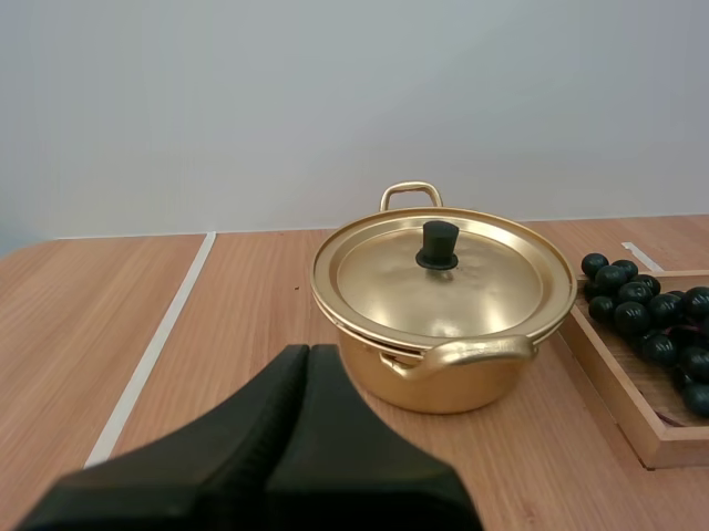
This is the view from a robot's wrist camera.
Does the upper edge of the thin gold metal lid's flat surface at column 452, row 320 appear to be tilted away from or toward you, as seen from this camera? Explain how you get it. Normal (right, down, forward): (-0.02, -0.85, -0.53)
Result: away
